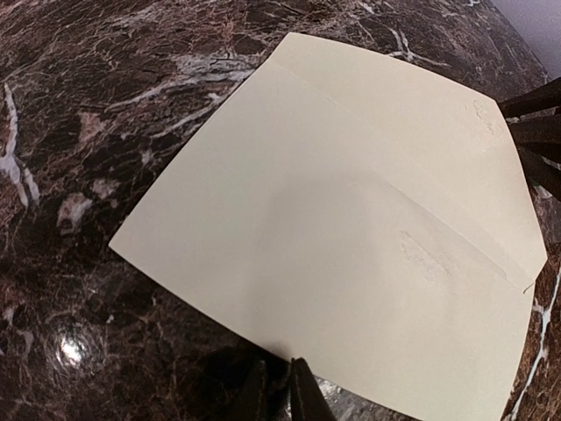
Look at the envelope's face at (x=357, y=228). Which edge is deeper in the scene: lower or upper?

Upper

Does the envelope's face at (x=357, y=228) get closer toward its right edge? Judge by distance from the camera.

No

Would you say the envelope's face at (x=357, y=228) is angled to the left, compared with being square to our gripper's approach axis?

No

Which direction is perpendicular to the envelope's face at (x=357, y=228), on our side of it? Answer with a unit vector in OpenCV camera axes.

[0.25, -0.29, -0.92]

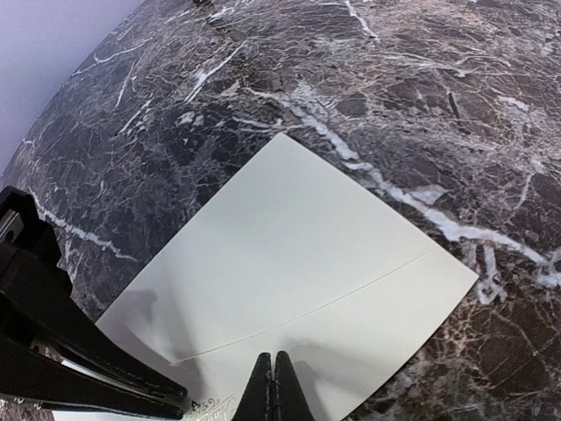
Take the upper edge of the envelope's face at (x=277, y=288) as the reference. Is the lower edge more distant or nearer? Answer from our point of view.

Nearer

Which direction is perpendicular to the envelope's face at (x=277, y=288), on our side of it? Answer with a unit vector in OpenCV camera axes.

[-0.37, -0.44, -0.82]

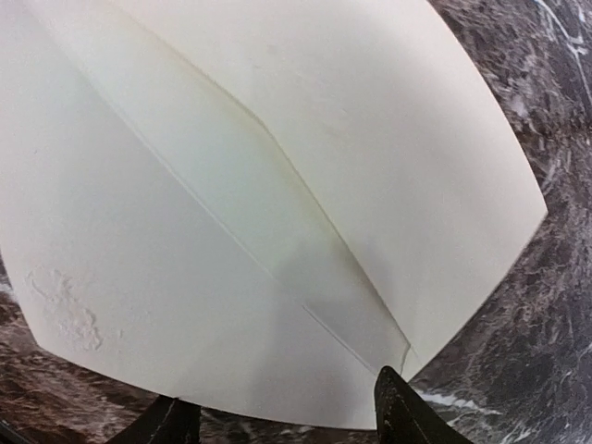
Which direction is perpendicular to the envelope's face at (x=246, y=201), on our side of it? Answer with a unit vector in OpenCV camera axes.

[0.23, 0.10, -0.97]

